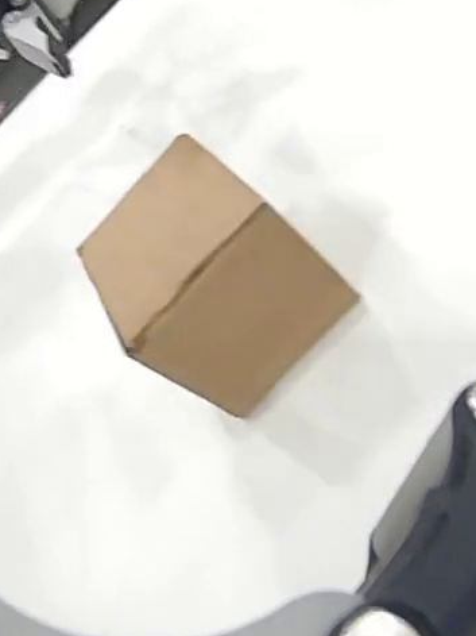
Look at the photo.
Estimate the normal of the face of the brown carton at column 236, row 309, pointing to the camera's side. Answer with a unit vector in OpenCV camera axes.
(0.42, 0.54, -0.73)

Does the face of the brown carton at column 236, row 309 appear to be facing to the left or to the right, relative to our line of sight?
right

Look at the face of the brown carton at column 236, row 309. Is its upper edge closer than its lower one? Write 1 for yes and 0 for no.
1

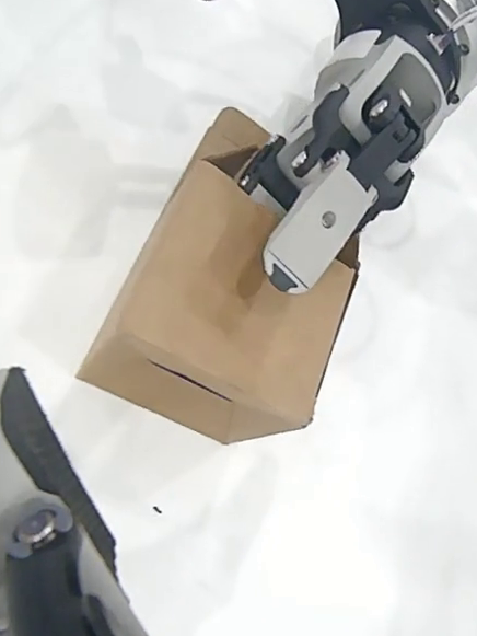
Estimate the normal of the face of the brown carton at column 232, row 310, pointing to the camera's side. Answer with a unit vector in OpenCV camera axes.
(0.41, -0.22, -0.89)

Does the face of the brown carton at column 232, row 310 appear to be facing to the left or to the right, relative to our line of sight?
right

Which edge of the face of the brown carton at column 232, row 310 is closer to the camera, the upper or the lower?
lower

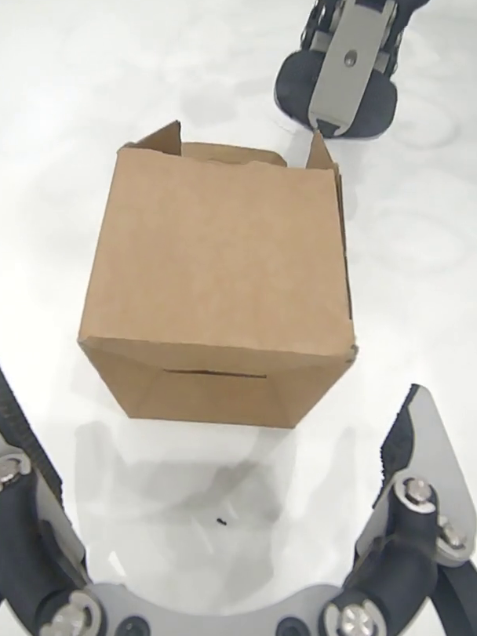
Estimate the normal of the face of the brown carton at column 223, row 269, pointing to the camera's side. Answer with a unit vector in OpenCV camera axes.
(0.12, -0.50, -0.86)

